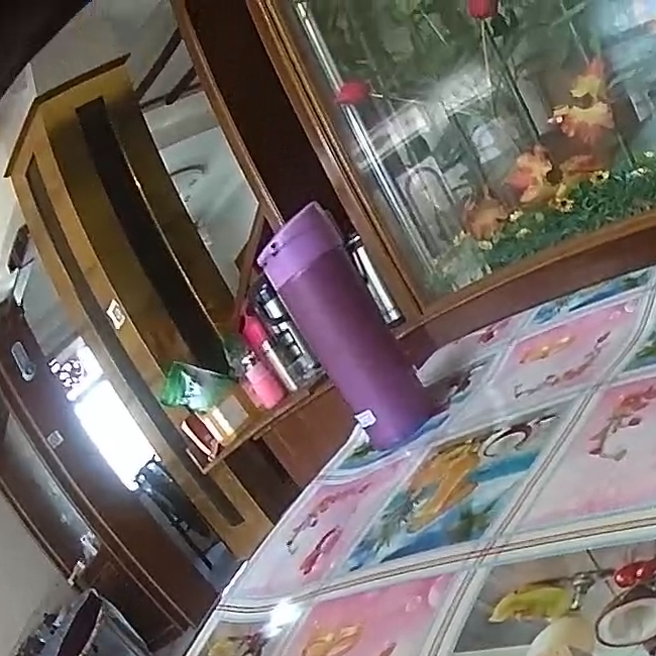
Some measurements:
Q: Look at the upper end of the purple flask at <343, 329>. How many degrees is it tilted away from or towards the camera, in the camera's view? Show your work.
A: Ends: upper <286, 219>; lower <408, 439>
Axis, lower to upper (right, down, forward): (-0.53, -0.85, -0.01)
Result: 2 degrees towards
